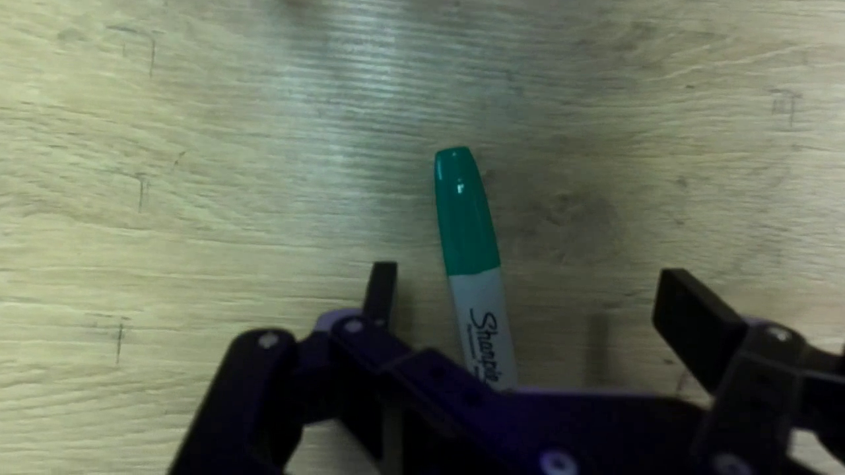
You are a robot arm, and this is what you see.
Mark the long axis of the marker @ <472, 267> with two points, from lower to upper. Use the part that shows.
<496, 390> and <449, 149>

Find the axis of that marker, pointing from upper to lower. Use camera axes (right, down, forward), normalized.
x=0.20, y=0.98, z=0.06

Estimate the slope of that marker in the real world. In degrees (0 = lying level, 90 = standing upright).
3 deg.

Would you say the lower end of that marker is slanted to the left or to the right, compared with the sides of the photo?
To the right.

